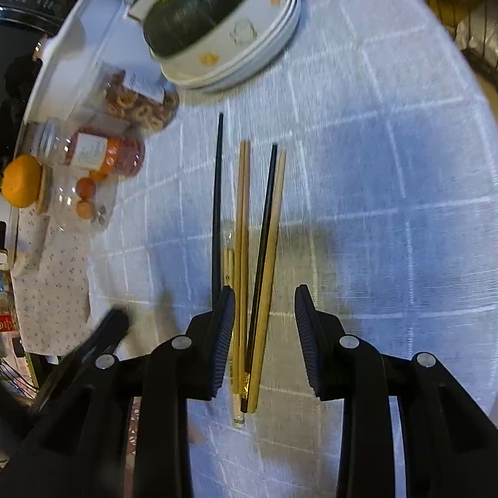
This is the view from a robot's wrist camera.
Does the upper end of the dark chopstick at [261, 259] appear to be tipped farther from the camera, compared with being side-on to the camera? No.
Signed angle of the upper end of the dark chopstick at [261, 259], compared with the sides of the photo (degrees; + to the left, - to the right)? -7
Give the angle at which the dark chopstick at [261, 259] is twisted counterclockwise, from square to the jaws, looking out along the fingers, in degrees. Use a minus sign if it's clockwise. -7
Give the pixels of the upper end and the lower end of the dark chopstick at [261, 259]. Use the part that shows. [275, 143] and [246, 373]
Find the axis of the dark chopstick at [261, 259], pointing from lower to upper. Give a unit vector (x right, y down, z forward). (0.12, -0.99, -0.10)
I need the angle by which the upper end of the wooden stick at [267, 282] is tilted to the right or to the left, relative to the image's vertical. 7° right.
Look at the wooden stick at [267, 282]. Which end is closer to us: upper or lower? Upper.
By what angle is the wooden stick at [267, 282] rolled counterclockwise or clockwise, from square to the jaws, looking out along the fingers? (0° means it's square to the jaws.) 7° CW.
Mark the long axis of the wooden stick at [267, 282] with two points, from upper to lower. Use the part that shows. [282, 149] and [250, 413]
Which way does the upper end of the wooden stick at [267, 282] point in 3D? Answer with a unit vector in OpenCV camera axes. (0.11, -0.99, -0.08)
